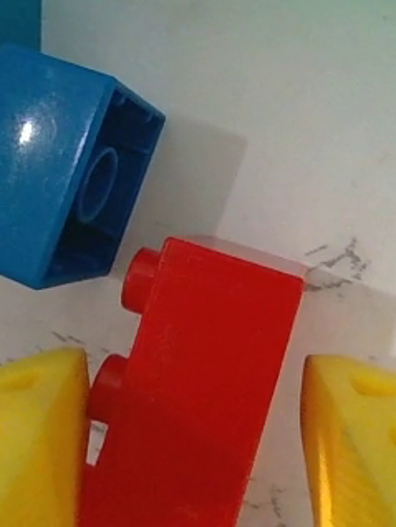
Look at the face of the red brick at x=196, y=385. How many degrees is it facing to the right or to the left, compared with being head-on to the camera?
7 degrees left

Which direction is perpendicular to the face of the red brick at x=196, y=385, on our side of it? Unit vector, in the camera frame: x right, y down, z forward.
[-0.12, 0.04, -0.99]

